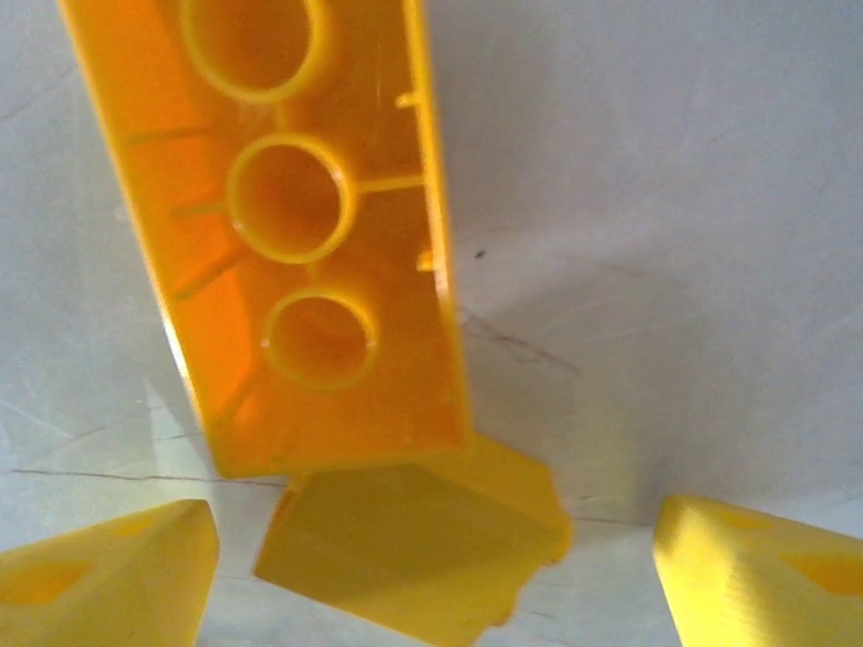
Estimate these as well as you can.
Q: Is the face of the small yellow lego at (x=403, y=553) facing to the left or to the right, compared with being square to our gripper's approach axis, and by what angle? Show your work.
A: Normal (right, down, forward): [0.00, 0.36, -0.93]
Fingers: [-0.01, -0.44, 0.90]
Result: to the left by 1°
